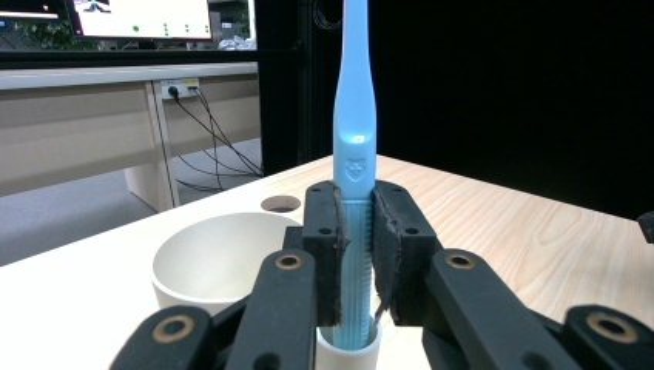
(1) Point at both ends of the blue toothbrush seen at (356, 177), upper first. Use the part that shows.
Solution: (353, 0) and (358, 349)
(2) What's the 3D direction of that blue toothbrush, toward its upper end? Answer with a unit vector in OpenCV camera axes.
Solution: x=-0.03, y=-0.99, z=-0.16
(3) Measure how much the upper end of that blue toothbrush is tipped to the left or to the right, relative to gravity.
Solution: 4 degrees to the left
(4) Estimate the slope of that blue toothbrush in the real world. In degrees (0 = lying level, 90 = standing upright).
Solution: 76 degrees
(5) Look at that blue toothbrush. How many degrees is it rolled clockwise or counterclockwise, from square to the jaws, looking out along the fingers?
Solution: 2 degrees counterclockwise
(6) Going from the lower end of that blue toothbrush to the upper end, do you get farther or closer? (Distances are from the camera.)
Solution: closer
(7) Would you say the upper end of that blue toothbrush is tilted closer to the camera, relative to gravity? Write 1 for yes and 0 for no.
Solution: 0
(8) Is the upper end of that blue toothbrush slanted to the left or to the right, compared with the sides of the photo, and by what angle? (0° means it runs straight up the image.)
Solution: 1 degree to the left
